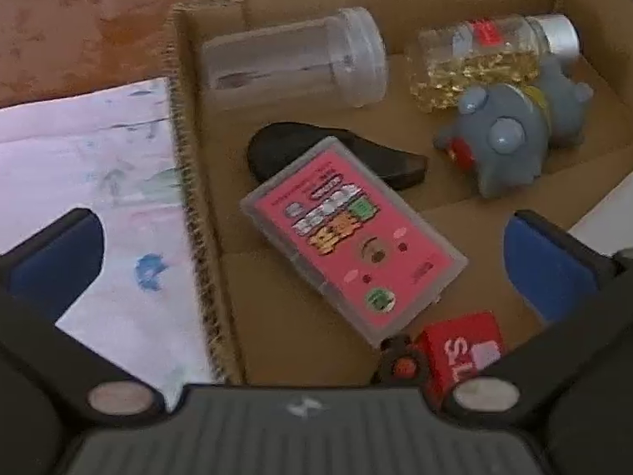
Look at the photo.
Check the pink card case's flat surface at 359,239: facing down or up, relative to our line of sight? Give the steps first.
Normal (right, down, forward): [0.08, -0.43, -0.90]
Result: up
